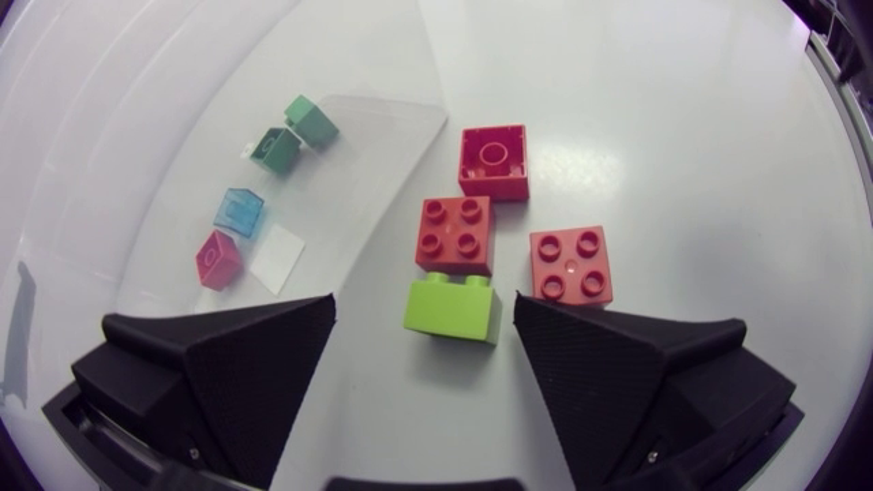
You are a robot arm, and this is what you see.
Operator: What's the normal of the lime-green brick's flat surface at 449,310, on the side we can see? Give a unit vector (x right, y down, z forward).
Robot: [-0.29, -0.38, -0.88]
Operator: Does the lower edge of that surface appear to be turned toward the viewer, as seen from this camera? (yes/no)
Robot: Yes
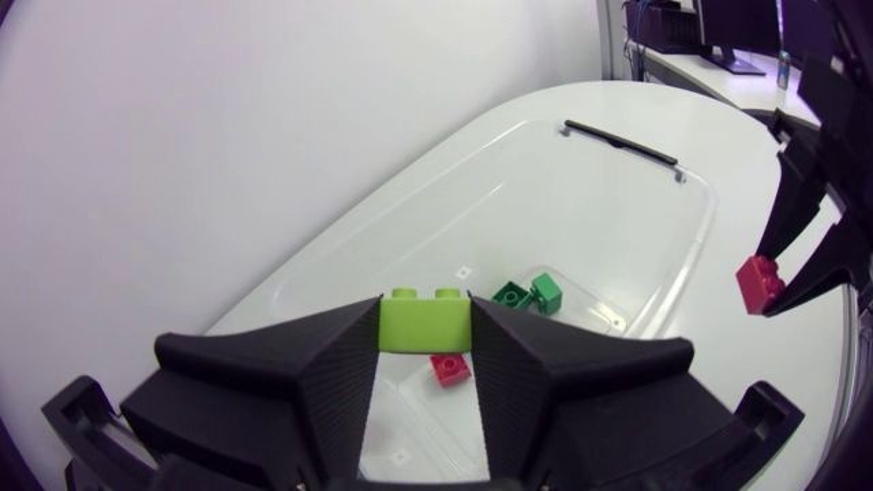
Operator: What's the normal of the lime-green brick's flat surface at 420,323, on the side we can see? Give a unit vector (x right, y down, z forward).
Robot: [0.05, -0.16, -0.99]
